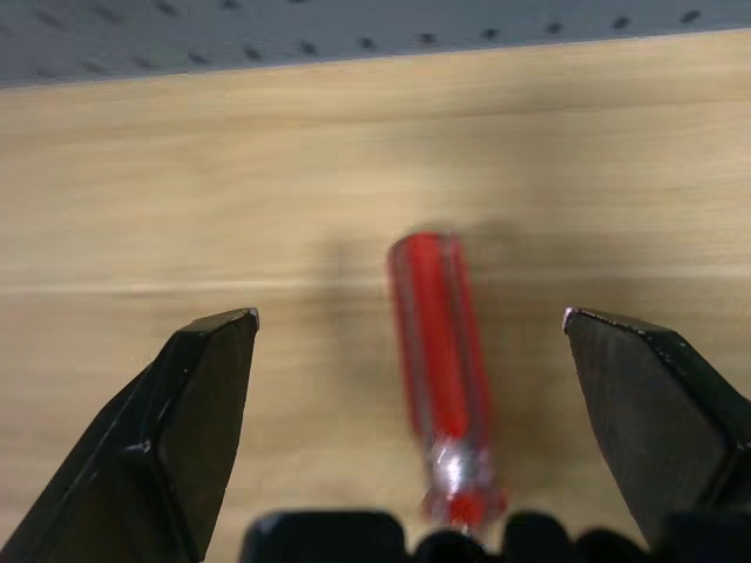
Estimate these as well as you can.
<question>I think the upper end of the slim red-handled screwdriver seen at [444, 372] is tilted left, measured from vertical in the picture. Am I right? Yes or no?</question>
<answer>Yes</answer>
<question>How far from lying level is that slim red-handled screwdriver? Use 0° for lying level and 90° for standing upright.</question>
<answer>2 degrees</answer>
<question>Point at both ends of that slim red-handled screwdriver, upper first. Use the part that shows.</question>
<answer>[423, 231] and [467, 531]</answer>
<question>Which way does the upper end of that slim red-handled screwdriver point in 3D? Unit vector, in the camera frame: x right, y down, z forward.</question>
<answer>x=-0.10, y=-0.95, z=0.31</answer>
